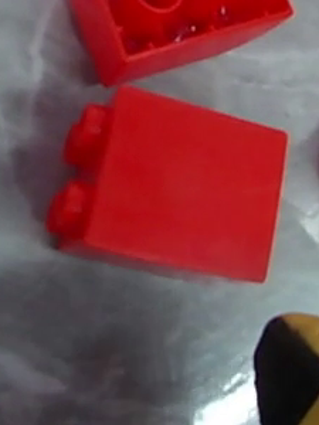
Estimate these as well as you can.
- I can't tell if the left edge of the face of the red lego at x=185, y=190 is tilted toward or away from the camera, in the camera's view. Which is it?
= Toward
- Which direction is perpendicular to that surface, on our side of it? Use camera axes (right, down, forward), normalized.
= (0.32, -0.09, -0.94)
